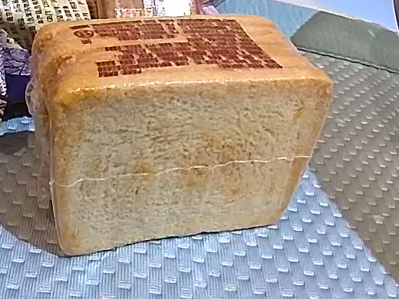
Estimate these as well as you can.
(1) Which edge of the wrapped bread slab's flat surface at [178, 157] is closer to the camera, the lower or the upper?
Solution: Upper.
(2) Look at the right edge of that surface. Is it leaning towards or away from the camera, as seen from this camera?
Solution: Away.
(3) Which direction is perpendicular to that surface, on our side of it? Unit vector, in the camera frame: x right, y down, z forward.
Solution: x=0.35, y=0.61, z=-0.71
